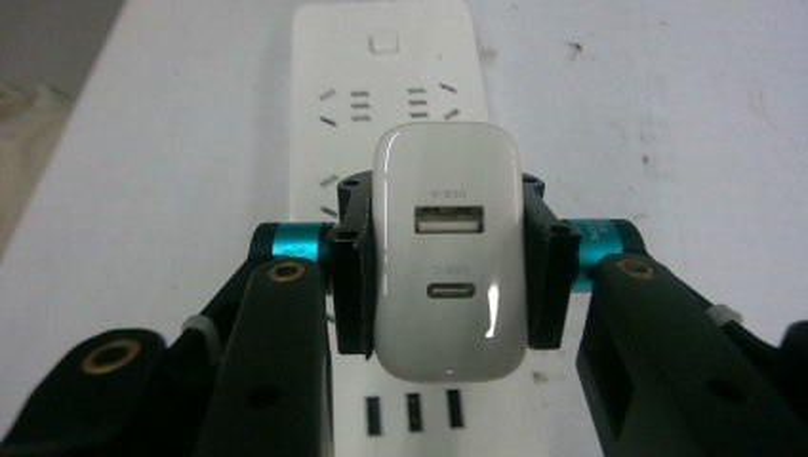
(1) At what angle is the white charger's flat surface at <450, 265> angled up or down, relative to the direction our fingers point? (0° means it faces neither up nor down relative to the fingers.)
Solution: 22 deg up
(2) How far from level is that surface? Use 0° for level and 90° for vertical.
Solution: 16 deg
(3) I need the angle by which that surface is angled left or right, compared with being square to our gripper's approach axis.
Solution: 1 deg left
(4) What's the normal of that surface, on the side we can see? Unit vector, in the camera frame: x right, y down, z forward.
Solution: x=-0.02, y=-0.06, z=-1.00
